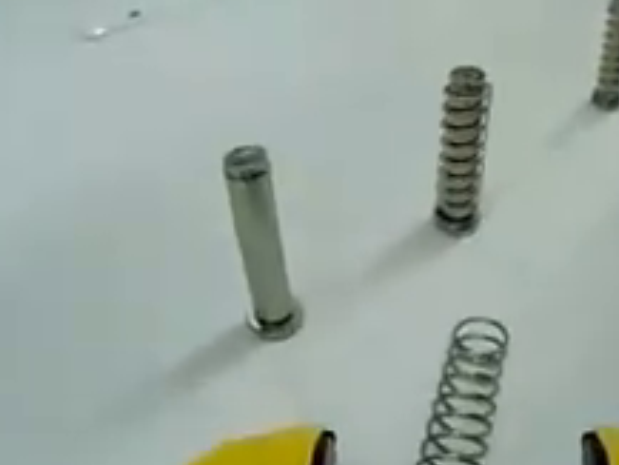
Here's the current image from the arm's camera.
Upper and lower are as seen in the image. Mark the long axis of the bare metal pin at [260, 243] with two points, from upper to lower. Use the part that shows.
[243, 146] and [280, 339]

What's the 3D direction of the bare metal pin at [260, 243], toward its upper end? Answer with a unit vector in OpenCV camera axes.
[-0.09, -0.77, -0.64]

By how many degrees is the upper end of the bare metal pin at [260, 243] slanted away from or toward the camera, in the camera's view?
41 degrees toward

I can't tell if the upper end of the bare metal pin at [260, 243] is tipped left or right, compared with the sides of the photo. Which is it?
left

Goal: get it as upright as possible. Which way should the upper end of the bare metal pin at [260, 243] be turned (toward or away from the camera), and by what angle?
0 degrees

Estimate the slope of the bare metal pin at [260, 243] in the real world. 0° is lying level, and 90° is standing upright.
89 degrees

